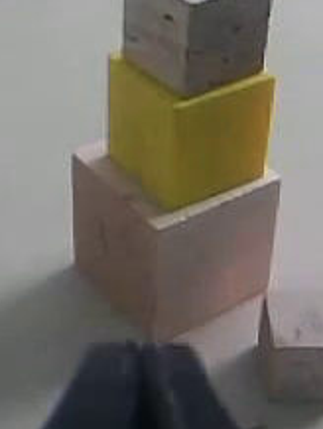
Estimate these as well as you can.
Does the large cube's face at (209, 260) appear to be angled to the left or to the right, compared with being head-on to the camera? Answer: To the right.
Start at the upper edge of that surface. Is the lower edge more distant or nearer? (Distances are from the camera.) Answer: More distant.
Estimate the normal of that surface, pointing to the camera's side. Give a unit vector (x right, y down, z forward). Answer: [0.58, 0.50, -0.64]
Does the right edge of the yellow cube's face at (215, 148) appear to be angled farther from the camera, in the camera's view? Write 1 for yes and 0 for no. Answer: 1
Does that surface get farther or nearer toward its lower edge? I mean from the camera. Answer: Farther.
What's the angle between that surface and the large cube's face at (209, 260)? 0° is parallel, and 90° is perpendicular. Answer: 3 deg.
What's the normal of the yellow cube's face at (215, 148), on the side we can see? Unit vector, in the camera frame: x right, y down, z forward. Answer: [0.53, 0.53, -0.66]
